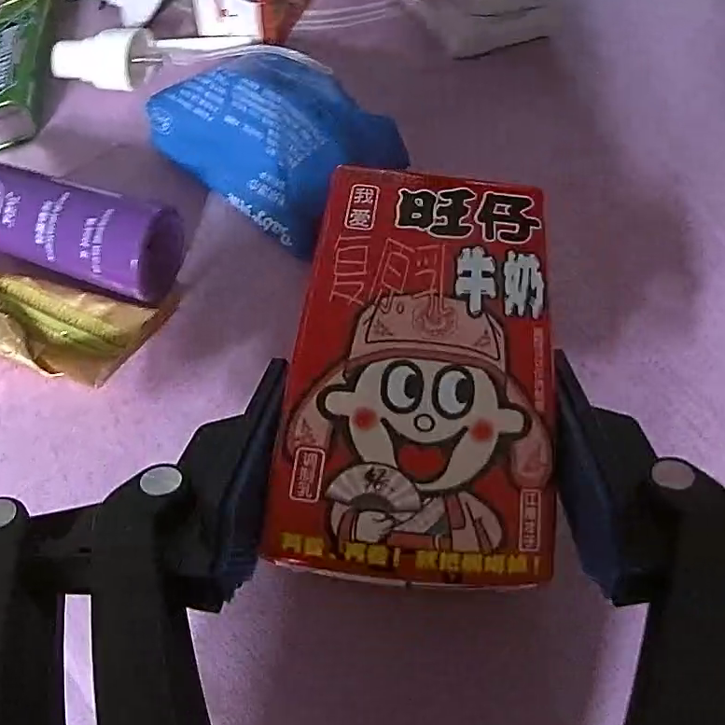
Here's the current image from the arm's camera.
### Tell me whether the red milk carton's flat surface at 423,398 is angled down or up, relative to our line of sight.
up

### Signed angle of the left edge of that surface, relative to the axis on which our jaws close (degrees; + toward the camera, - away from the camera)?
2

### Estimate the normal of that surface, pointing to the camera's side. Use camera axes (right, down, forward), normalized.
(-0.04, -0.36, -0.93)

